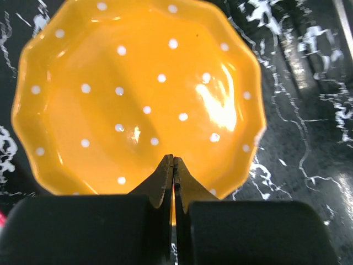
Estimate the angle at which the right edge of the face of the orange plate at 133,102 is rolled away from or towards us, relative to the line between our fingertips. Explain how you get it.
Normal (right, down, forward): [0.08, 0.24, -0.97]
Line between the fingertips: [1.00, 0.01, 0.00]
Result: Away from us by 4°
